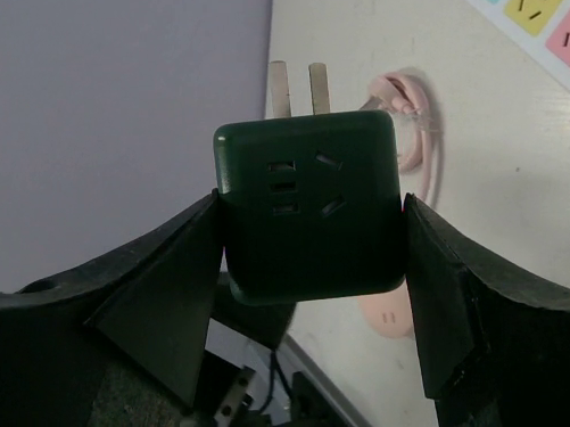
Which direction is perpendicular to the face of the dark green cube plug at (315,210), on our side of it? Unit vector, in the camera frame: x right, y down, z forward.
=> x=-0.08, y=0.15, z=-0.99
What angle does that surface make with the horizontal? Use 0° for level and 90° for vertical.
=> 62°
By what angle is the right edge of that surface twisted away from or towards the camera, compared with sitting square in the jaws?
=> 2° away
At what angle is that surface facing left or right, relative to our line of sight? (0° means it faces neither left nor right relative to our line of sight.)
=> 1° left
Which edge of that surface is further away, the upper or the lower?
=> Lower
